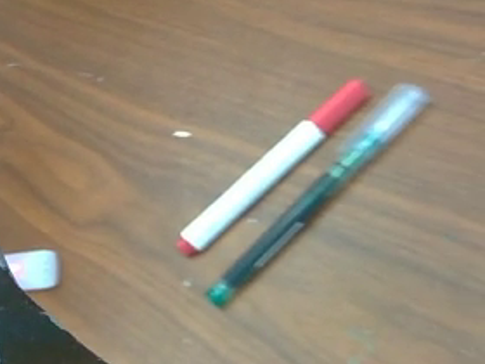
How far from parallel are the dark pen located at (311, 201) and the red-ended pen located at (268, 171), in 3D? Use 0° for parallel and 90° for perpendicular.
5°

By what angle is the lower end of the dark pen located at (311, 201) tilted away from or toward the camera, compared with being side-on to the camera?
6° toward

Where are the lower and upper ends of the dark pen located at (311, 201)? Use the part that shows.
(213, 303) and (420, 88)

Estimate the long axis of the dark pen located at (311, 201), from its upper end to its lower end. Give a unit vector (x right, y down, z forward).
x=-0.65, y=0.76, z=-0.07

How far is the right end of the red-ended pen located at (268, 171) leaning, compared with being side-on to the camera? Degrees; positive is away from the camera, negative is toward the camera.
4

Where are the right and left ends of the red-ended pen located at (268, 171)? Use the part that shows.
(364, 83) and (181, 250)

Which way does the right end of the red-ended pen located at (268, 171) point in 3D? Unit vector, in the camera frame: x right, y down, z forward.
x=0.71, y=-0.70, z=0.04

